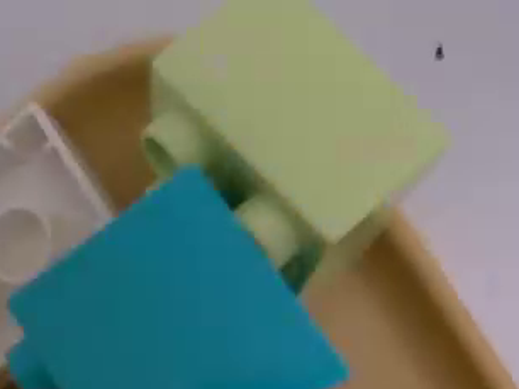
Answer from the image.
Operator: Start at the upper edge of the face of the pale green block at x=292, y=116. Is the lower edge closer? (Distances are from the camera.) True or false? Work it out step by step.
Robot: Normal (right, down, forward): [-0.04, -0.19, -0.98]
Result: True
